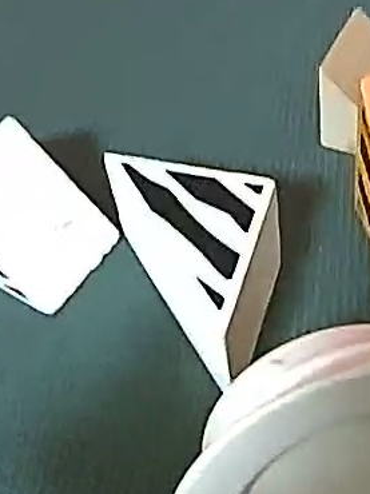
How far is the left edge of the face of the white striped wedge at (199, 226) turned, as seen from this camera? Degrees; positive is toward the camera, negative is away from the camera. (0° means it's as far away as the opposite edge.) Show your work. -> Normal (right, down, forward): [-0.12, -0.60, -0.79]
Result: -8
